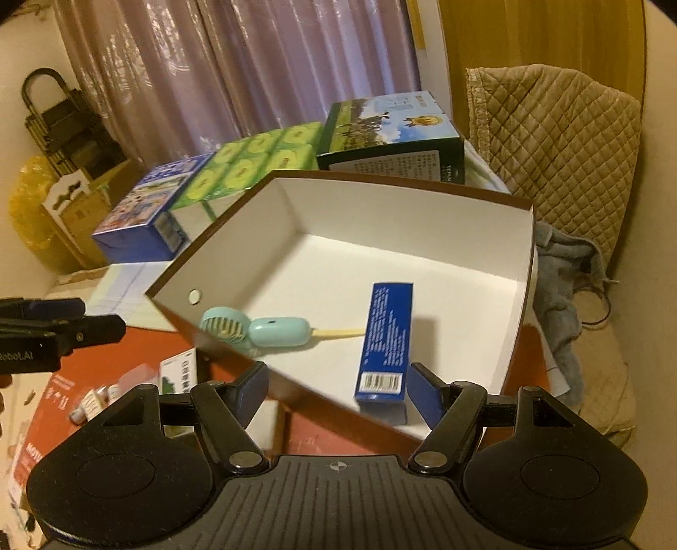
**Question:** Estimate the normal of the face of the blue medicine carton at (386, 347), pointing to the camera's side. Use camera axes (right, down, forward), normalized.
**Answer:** (-0.22, -0.70, -0.69)

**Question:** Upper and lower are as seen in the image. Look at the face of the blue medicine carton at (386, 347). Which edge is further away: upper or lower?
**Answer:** Upper

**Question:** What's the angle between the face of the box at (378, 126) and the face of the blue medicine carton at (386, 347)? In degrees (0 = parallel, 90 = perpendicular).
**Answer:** 2°

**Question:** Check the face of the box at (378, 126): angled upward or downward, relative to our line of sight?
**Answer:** Up

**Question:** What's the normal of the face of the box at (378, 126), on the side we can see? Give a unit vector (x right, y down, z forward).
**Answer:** (-0.23, -0.67, -0.70)

